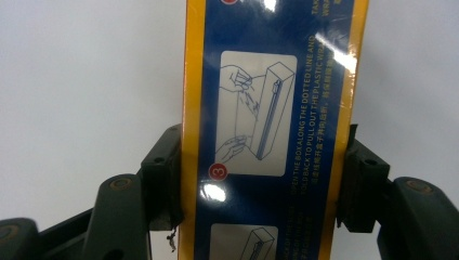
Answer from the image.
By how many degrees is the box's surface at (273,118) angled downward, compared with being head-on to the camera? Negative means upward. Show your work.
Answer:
Normal (right, down, forward): x=-0.04, y=0.18, z=-0.98
Result: 8
